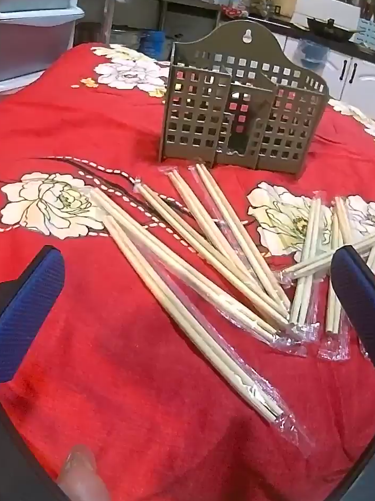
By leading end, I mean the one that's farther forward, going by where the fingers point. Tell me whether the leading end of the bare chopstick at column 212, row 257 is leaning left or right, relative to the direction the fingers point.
left
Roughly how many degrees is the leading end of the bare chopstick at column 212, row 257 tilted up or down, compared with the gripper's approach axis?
up by 17 degrees
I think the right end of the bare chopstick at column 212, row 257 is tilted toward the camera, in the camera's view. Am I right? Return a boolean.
true
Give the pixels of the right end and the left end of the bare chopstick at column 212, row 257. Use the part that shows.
column 287, row 326 and column 139, row 184
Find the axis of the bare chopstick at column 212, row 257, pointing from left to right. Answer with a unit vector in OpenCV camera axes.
x=0.58, y=0.60, z=-0.55
